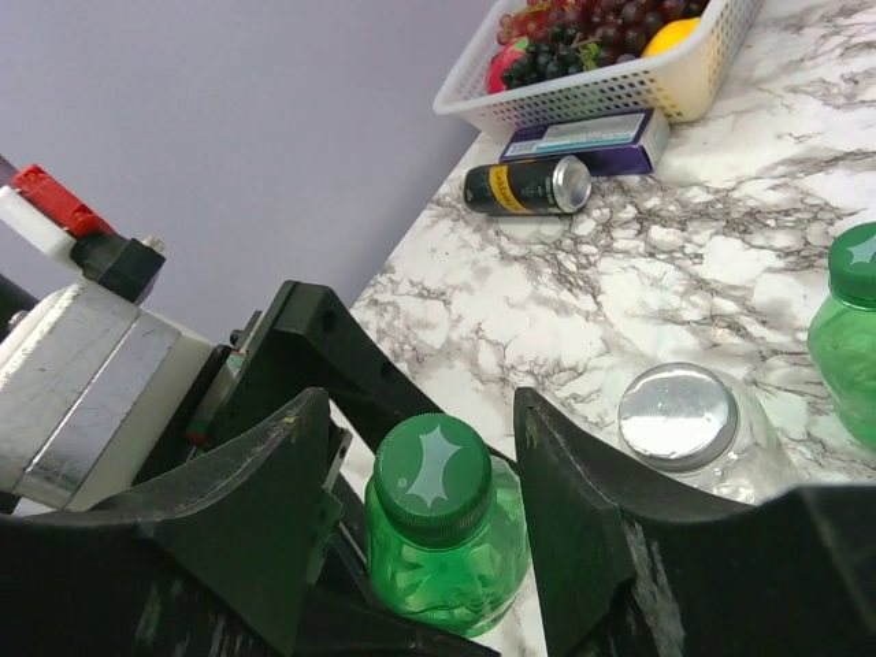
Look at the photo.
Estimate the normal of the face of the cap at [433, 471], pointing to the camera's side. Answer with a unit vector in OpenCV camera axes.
x=-0.07, y=-0.55, z=-0.83

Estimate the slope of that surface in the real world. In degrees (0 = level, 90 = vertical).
35 degrees.

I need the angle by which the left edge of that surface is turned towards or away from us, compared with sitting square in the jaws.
3 degrees away from us.

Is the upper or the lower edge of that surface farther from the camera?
The upper edge.

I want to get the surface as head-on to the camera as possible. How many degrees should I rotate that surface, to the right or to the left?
Turn it 5 degrees to the right.

